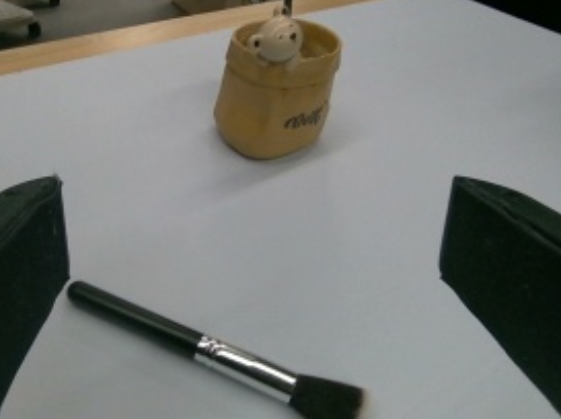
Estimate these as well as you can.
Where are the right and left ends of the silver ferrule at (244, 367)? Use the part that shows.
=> (293, 390) and (197, 346)
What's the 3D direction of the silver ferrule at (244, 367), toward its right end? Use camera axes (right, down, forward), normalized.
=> x=0.94, y=0.32, z=-0.12
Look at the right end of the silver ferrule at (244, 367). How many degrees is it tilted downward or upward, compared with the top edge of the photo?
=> 24 degrees down.
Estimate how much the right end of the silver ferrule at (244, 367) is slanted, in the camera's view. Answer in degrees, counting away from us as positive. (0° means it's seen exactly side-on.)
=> -5
